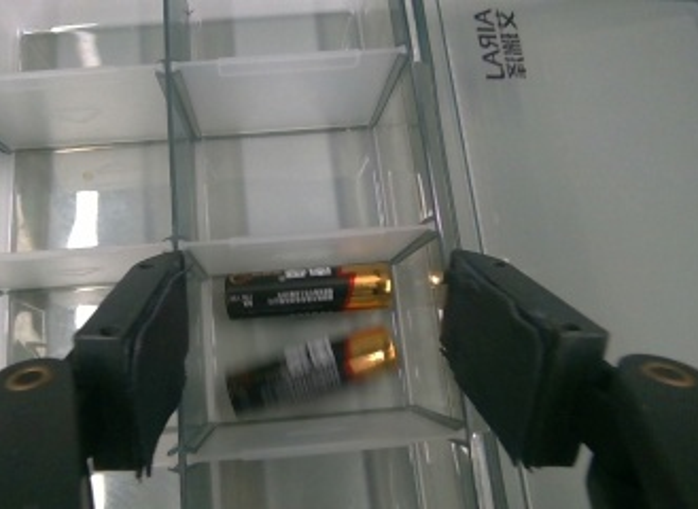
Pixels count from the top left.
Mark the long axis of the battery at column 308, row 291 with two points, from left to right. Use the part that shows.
column 226, row 298 and column 391, row 284

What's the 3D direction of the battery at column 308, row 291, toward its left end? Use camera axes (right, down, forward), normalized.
(-0.98, 0.08, -0.17)

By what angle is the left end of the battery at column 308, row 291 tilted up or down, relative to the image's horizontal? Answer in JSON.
{"direction": "down", "degrees": 5}

